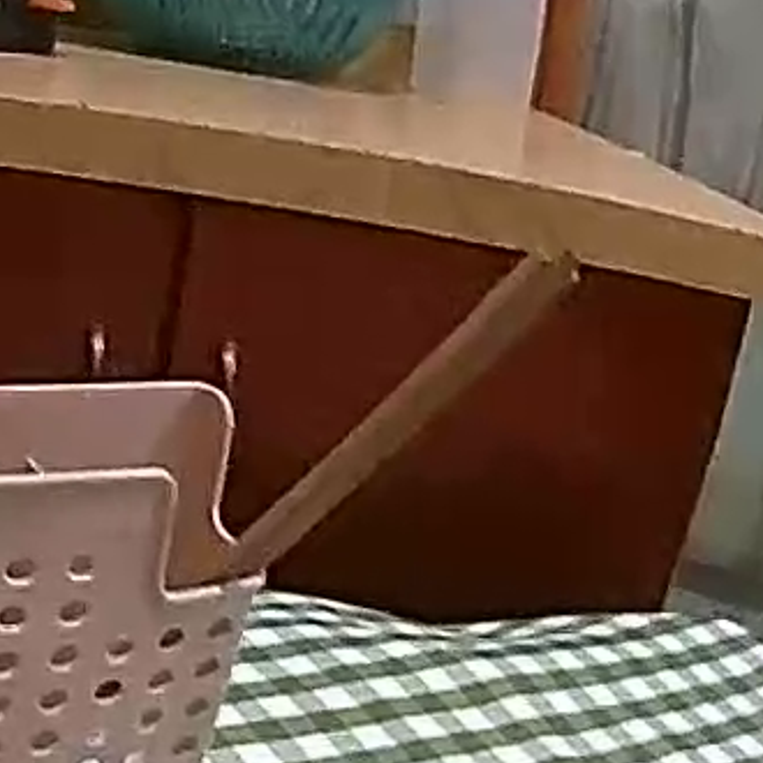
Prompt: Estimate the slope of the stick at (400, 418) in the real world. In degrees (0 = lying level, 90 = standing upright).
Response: 57 deg

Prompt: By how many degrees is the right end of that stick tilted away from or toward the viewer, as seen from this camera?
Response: toward by 18 deg

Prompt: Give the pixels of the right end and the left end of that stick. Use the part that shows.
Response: (568, 255) and (225, 575)

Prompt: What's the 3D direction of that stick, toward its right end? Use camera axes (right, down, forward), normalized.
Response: (0.71, -0.64, -0.29)

